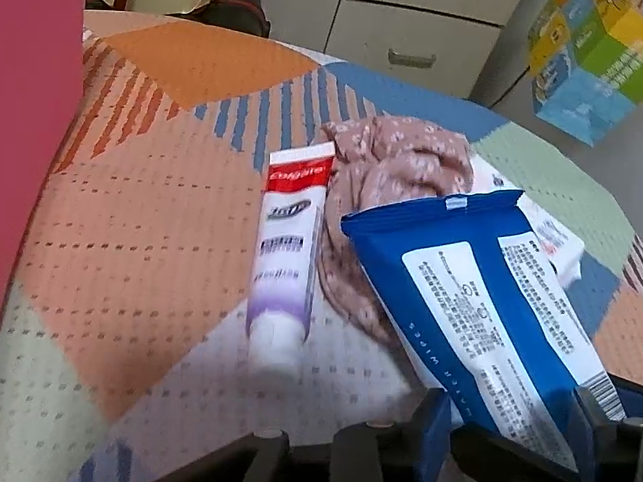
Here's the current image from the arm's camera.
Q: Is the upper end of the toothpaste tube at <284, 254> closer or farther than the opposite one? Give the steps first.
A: Ends: upper <304, 136>; lower <273, 373>
Axis, lower to upper (right, down, forward): [0.03, -0.63, 0.78]
Result: Farther
